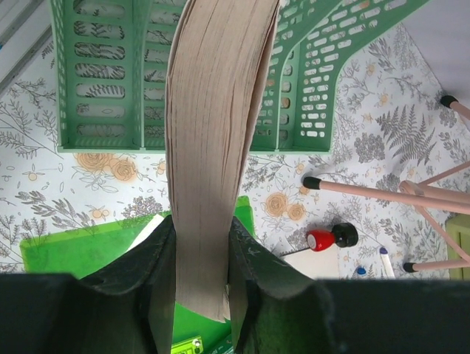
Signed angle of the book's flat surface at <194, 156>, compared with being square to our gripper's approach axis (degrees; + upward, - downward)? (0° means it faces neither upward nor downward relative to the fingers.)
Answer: 29
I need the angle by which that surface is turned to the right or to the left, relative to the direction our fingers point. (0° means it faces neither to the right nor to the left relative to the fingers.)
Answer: 2 deg left
